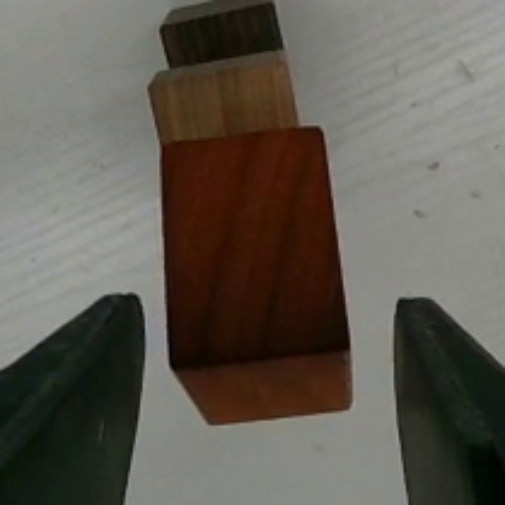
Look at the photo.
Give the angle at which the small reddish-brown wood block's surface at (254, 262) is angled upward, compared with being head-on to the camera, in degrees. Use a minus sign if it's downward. 10
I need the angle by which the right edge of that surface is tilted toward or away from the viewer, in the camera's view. toward the viewer by 4 deg
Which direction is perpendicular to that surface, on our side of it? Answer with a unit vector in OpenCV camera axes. x=-0.08, y=-0.18, z=-0.98
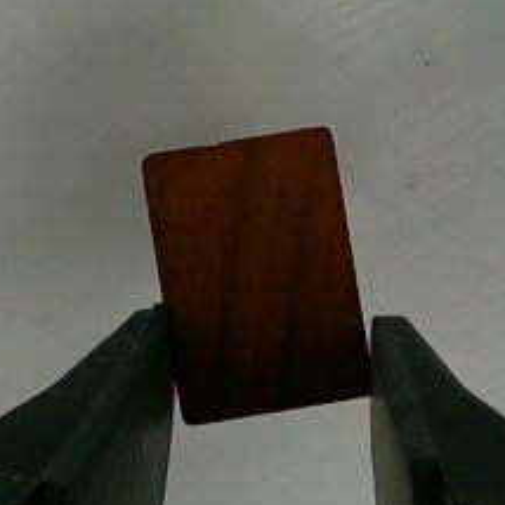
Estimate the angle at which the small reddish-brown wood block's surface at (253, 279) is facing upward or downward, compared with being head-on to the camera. downward by 3 deg
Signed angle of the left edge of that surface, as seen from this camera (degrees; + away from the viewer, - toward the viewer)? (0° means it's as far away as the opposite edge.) 3
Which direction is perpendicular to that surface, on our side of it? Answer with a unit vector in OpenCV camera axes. x=-0.05, y=0.03, z=-1.00
